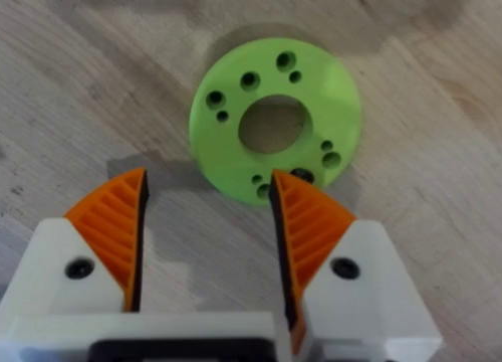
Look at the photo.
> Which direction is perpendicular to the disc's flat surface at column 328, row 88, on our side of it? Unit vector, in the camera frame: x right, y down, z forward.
x=0.12, y=0.40, z=-0.91
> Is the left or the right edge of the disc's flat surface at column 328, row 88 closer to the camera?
the left edge
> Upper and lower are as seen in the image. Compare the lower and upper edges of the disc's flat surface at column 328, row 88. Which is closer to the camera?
the upper edge
